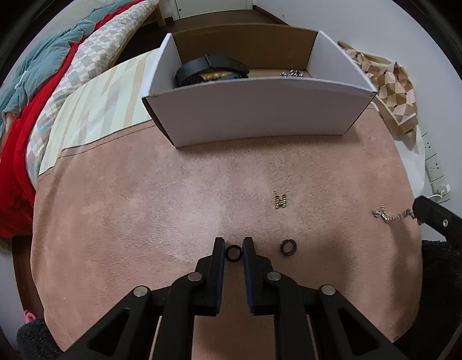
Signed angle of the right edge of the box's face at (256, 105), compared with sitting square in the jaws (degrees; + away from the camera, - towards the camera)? 7
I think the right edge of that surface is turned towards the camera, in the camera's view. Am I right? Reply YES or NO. NO
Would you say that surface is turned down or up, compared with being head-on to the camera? Down
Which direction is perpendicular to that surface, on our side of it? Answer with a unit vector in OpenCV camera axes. (0.12, 0.93, -0.34)
